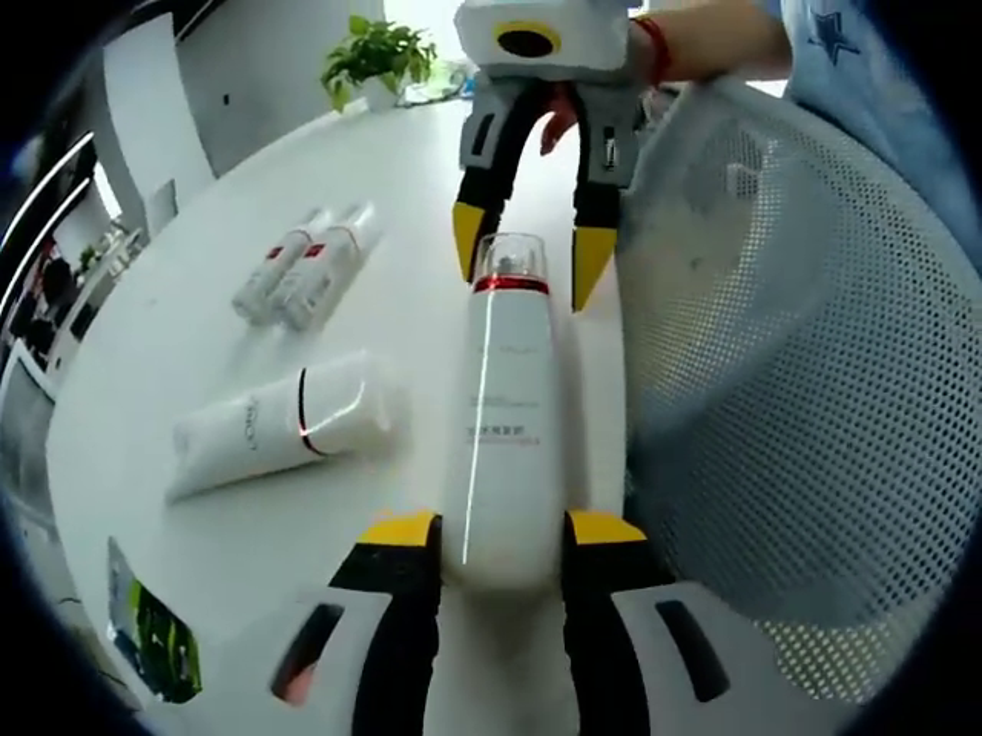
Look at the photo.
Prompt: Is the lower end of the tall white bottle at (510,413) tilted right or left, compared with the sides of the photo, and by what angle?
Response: Left by 3 degrees

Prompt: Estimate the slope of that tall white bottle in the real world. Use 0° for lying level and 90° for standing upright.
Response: 2 degrees

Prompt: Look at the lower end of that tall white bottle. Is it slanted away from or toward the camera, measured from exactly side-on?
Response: Toward

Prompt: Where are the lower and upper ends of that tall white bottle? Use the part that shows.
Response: (498,592) and (518,233)

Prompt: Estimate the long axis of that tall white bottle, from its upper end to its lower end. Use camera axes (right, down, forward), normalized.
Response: x=-0.08, y=0.84, z=-0.53

